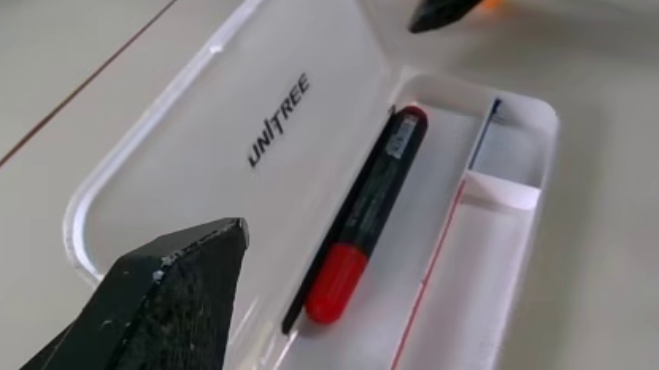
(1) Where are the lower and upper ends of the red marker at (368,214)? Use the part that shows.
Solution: (316,322) and (419,109)
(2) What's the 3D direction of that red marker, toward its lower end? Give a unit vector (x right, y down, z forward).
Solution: [-0.40, 0.73, -0.56]
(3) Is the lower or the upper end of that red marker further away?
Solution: the upper end
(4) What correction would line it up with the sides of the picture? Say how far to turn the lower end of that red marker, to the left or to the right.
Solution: turn it 26 deg to the right
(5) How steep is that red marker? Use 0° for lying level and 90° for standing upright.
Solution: 2 deg
